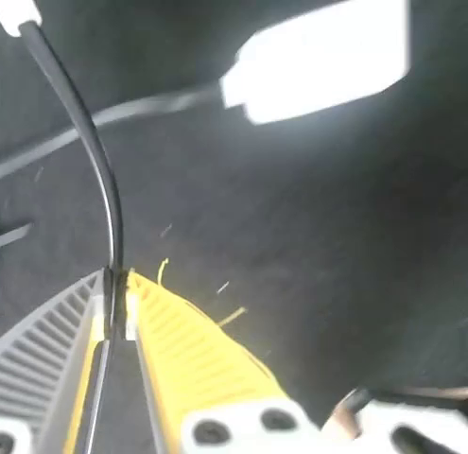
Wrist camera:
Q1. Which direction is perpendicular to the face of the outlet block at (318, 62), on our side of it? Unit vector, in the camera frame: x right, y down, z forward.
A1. x=0.09, y=0.34, z=-0.94

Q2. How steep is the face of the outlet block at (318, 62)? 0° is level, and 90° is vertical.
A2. 0 deg

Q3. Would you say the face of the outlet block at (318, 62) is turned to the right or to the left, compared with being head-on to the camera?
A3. to the right

